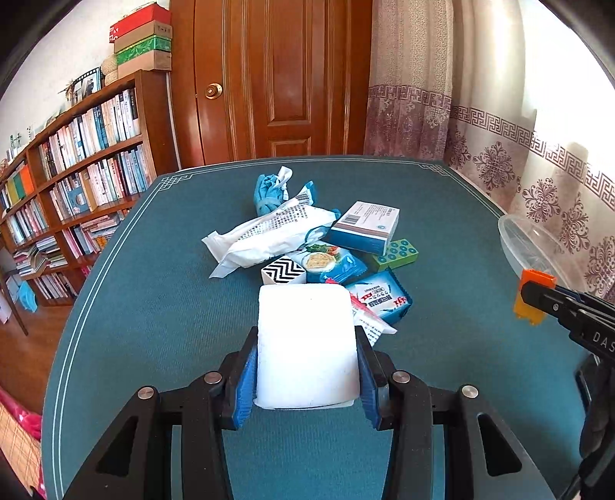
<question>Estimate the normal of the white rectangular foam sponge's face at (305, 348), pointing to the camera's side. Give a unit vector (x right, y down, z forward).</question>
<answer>x=0.01, y=-0.57, z=-0.82</answer>
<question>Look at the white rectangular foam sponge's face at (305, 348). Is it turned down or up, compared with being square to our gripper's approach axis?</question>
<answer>Up.</answer>
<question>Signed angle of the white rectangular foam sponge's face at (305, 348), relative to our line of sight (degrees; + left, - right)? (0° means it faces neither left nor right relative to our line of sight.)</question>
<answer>0</answer>
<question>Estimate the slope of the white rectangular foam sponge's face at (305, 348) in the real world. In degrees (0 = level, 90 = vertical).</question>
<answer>15°.</answer>
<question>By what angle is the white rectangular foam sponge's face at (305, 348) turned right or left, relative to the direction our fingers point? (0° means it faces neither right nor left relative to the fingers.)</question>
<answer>1° right.</answer>
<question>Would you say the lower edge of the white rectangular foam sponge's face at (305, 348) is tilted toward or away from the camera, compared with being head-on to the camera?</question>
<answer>Toward.</answer>
